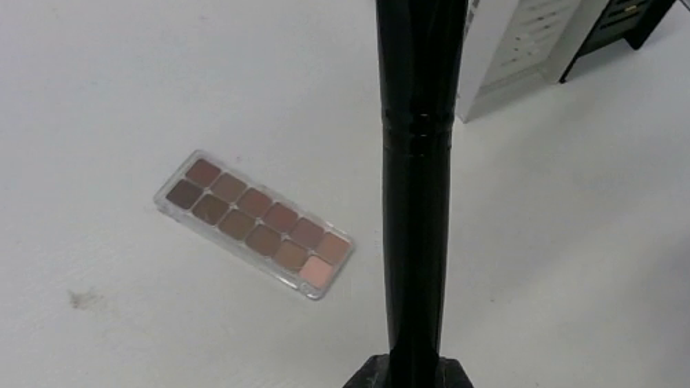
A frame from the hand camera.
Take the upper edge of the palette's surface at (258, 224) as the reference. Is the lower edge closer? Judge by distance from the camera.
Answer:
yes
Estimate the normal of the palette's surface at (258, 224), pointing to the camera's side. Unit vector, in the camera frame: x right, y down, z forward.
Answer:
[0.08, -0.50, -0.86]
